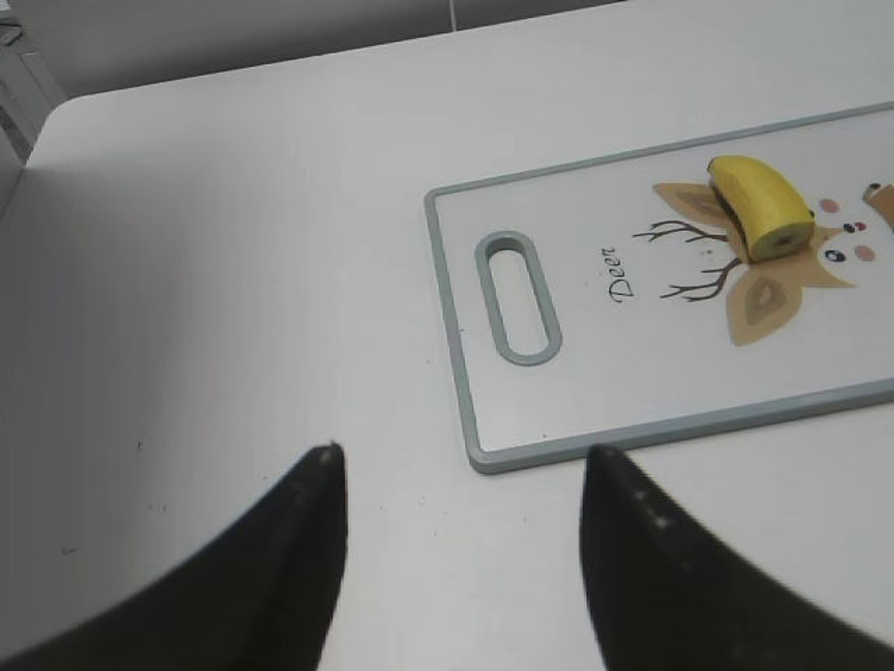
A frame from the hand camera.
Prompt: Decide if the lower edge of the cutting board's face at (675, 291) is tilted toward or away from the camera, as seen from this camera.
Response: Toward the camera

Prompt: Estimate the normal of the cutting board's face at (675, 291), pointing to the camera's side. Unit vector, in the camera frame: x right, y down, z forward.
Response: x=-0.11, y=-0.60, z=-0.80

